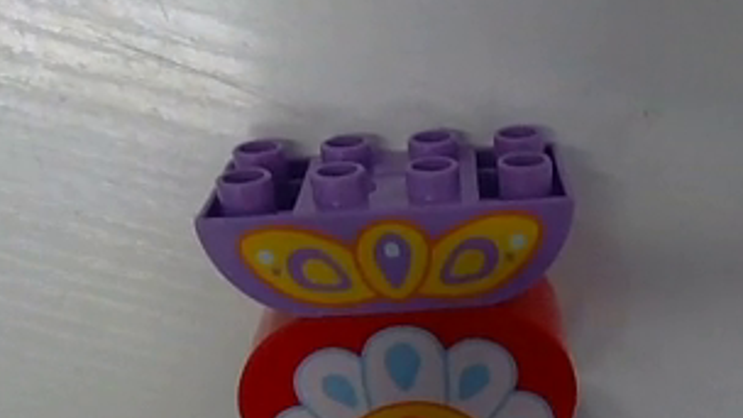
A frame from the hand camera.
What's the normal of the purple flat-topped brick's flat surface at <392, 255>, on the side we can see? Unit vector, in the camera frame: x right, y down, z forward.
x=-0.07, y=0.35, z=-0.93
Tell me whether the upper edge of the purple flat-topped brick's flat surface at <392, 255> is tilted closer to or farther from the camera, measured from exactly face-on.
Closer to the camera
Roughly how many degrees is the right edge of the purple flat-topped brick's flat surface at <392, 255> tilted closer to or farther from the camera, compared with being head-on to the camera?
3° closer to the camera
